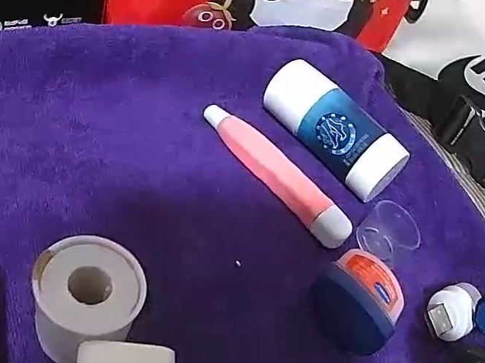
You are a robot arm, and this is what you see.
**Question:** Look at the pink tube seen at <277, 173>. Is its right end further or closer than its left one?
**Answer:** closer

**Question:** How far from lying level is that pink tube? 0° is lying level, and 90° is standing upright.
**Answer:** 3°

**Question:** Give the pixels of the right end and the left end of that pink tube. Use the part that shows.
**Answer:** <345, 242> and <206, 108>

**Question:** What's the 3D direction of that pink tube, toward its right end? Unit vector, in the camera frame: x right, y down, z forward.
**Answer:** x=0.67, y=0.66, z=-0.34

